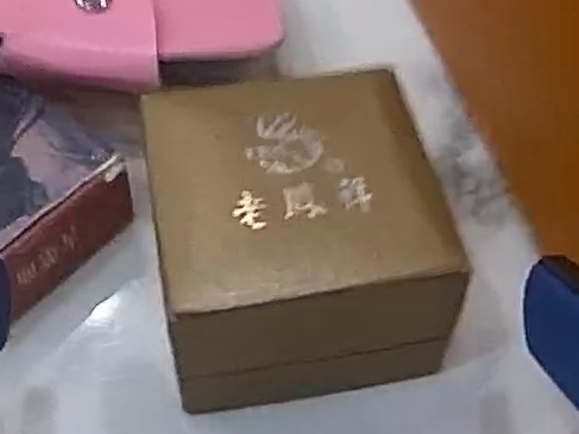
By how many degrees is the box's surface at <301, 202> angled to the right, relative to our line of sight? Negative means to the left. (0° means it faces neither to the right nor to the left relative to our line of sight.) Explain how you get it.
Normal (right, down, forward): x=0.02, y=-0.59, z=-0.81
Result: 2

